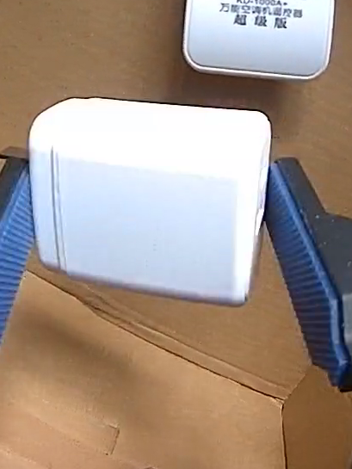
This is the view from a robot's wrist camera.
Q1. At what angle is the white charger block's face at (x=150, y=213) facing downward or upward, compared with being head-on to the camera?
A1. Downward by 19 deg.

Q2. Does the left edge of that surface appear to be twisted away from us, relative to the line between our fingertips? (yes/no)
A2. Yes.

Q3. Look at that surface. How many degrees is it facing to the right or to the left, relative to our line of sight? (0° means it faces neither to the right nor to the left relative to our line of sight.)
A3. To the left by 14 deg.

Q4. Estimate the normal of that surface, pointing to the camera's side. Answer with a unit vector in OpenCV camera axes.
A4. x=-0.18, y=0.36, z=-0.92

